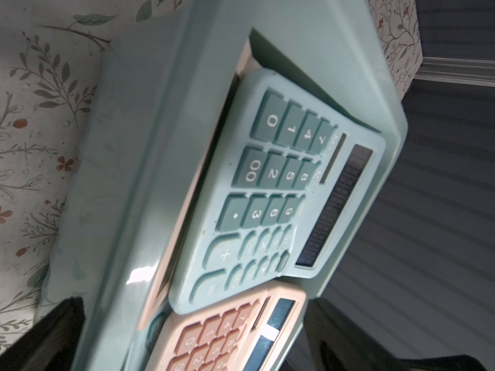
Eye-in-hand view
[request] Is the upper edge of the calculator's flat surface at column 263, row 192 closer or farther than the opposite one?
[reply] Closer
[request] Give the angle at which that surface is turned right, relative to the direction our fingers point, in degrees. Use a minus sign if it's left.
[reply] 33
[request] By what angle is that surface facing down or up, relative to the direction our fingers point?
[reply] 2 deg down
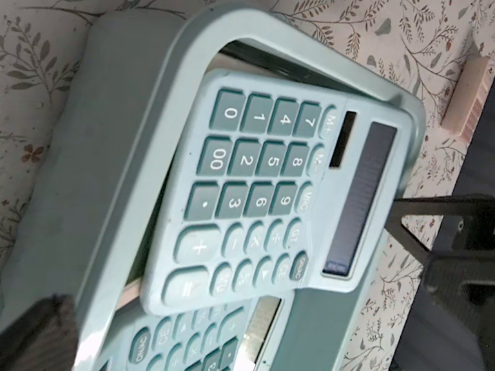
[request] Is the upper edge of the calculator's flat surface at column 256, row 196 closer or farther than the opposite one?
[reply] Closer
